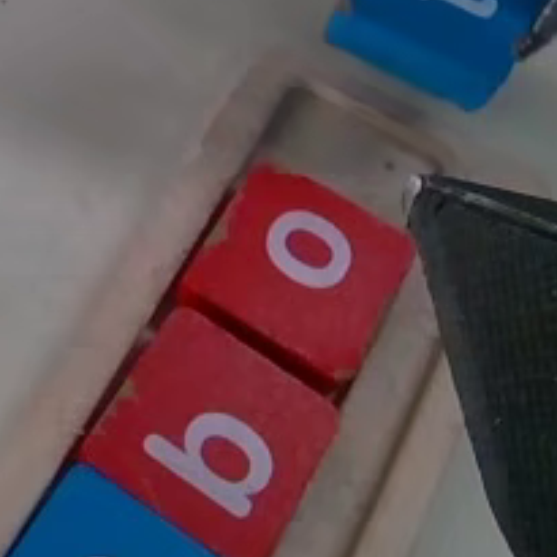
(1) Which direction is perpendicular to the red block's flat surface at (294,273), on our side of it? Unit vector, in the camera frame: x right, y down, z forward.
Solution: x=0.31, y=-0.38, z=-0.87
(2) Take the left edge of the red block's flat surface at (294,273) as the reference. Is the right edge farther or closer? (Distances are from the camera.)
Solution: farther
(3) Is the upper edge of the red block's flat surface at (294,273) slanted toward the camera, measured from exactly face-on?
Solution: no
